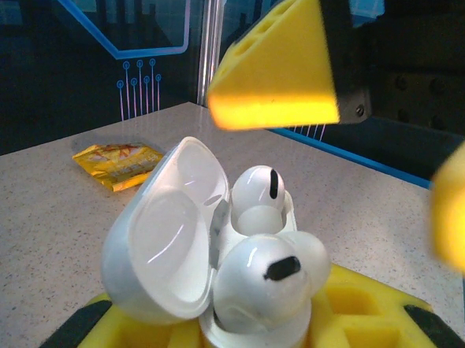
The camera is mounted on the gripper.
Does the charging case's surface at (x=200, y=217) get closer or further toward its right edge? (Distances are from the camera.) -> Further.
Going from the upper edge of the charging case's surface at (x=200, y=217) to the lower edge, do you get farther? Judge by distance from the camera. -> No.
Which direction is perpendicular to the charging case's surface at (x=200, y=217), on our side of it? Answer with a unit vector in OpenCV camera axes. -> [0.77, -0.56, -0.30]
